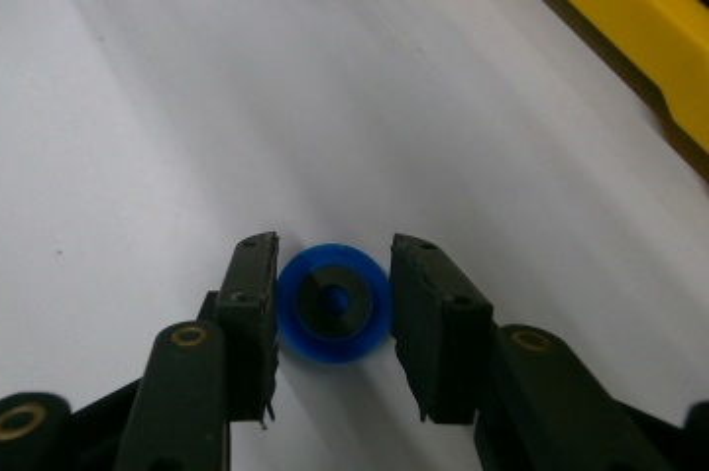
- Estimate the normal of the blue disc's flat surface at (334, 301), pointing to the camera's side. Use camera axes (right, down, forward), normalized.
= x=0.11, y=-0.15, z=-0.98
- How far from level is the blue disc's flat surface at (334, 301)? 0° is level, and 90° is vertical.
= 10 deg
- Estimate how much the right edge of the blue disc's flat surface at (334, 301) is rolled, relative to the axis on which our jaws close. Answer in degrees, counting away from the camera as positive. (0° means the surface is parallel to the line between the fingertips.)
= -2
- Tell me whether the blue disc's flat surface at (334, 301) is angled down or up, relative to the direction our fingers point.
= up
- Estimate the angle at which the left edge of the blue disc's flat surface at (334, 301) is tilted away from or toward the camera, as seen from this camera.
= toward the camera by 4 deg
